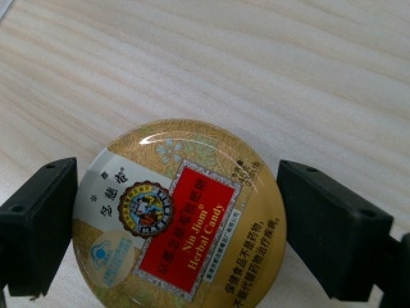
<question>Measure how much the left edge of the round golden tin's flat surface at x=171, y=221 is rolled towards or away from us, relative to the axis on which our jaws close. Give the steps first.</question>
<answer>Normal (right, down, forward): [0.15, -0.06, -0.99]
Line between the fingertips: [0.98, 0.01, 0.21]
Result: Away from us by 3 deg.</answer>
